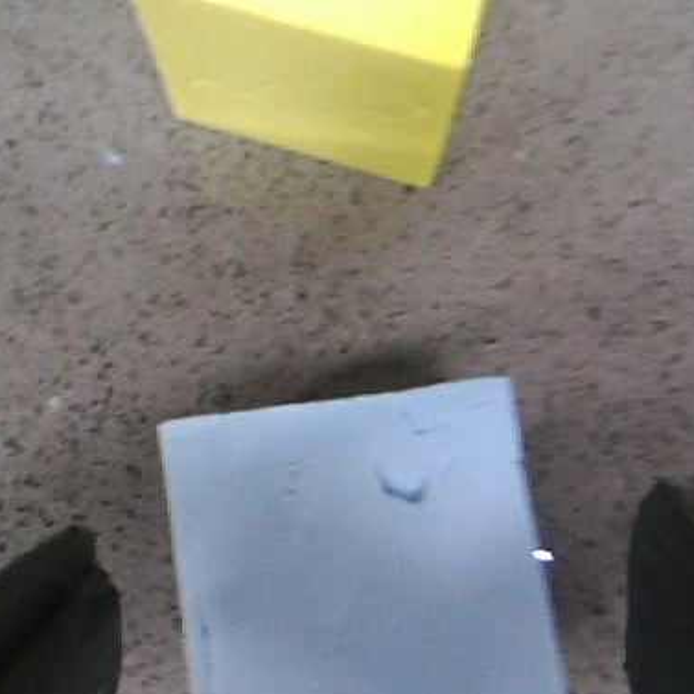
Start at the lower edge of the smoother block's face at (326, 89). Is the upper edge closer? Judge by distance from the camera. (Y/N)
Y
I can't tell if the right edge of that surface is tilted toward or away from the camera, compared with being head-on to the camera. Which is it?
Toward the camera
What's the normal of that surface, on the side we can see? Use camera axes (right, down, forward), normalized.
[-0.24, 0.95, -0.18]
